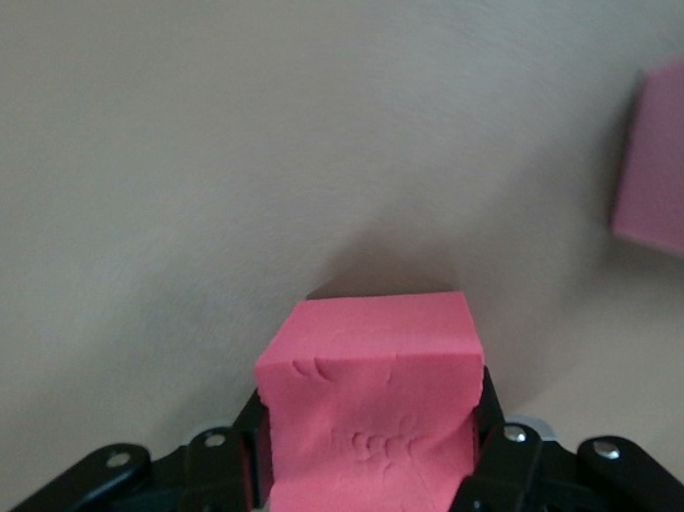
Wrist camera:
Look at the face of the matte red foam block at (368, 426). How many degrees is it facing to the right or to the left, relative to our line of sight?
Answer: to the left by 6°
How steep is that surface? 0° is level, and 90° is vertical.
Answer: 1°
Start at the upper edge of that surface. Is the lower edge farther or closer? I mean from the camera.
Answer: farther
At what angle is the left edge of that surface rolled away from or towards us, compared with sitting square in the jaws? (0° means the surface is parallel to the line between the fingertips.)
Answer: away from us by 2°
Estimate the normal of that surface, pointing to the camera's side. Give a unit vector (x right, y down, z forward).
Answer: (-0.15, 0.17, -0.97)
